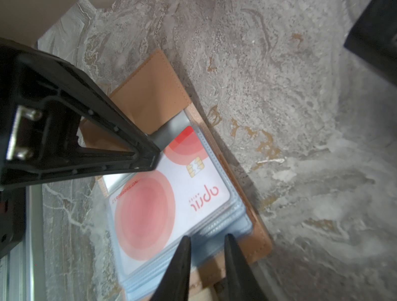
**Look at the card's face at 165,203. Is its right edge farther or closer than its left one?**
Closer.

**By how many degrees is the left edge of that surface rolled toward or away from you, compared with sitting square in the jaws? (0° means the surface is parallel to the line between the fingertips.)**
Away by 25 degrees.

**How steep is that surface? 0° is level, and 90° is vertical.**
2 degrees.

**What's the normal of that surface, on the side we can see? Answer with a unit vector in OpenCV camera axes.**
[-0.47, -0.25, -0.85]

